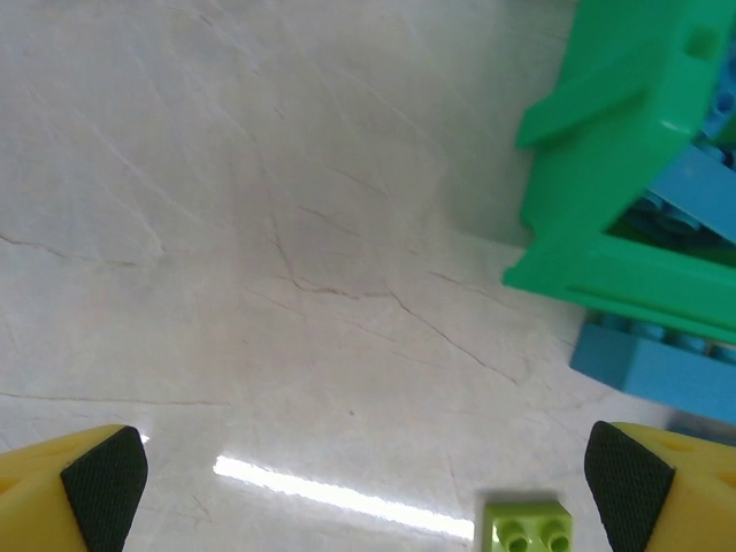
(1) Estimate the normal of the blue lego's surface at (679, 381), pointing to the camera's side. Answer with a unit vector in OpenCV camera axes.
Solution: [0.11, 0.07, -0.99]
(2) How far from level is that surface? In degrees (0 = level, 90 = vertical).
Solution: 1 degree.
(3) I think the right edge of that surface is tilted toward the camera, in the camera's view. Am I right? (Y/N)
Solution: N
